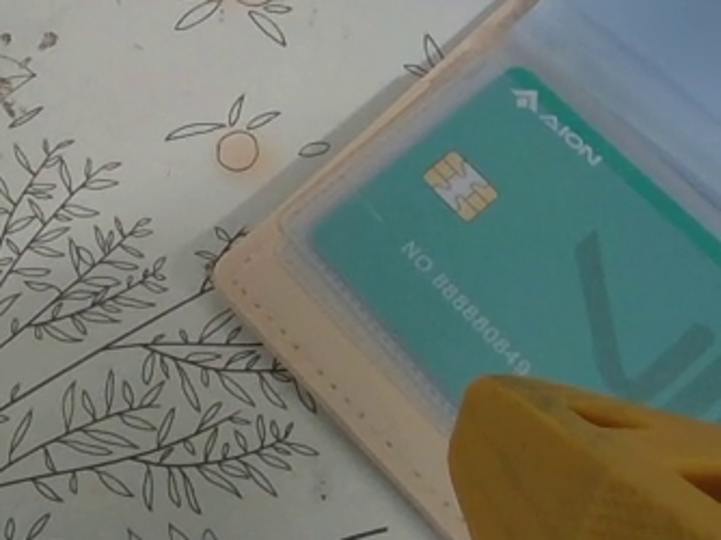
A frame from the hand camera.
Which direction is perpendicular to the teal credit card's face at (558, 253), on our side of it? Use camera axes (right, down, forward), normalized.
[0.24, -0.19, -0.95]
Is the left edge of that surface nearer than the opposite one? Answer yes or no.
Yes.
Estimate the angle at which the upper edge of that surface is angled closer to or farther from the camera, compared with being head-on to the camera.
14 deg farther.
